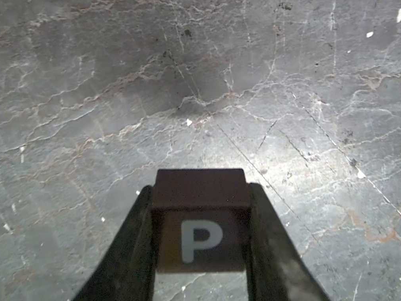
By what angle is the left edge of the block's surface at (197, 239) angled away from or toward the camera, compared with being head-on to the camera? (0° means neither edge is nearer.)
0°
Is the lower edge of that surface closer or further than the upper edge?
further
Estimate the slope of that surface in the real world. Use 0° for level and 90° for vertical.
6°
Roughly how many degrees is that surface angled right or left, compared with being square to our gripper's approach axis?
right by 1°
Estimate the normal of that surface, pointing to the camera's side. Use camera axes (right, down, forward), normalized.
(0.01, 0.58, -0.82)
